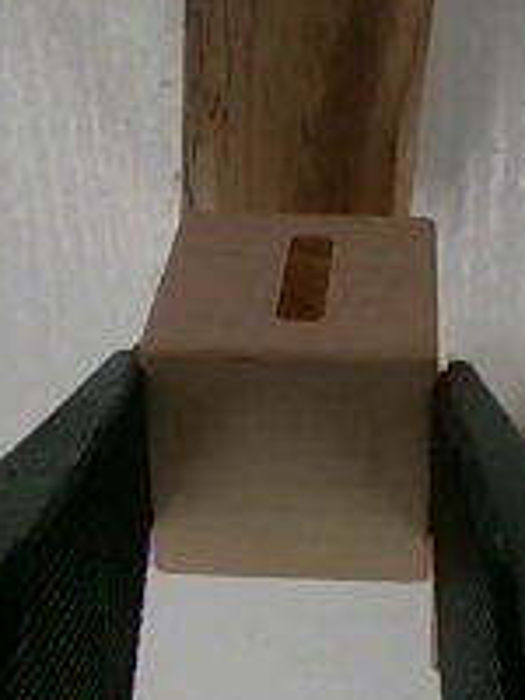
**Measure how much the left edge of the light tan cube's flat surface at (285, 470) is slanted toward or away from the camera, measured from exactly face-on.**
7° away.

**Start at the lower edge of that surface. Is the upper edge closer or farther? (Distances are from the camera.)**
Closer.

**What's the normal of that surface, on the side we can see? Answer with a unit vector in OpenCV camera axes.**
x=-0.11, y=0.52, z=-0.85

